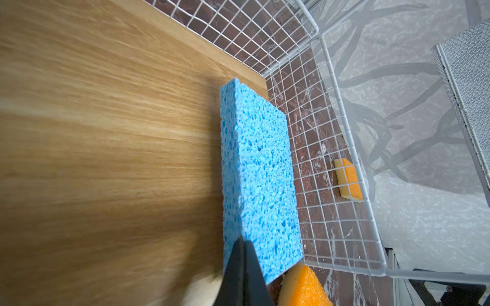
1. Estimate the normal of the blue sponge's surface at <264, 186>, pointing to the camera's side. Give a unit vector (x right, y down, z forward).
x=0.74, y=-0.20, z=-0.64
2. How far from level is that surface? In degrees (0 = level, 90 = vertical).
6 degrees.
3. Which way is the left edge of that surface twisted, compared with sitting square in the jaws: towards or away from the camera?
Towards.
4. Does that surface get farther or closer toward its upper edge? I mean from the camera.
Farther.
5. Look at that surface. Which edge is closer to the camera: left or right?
Left.
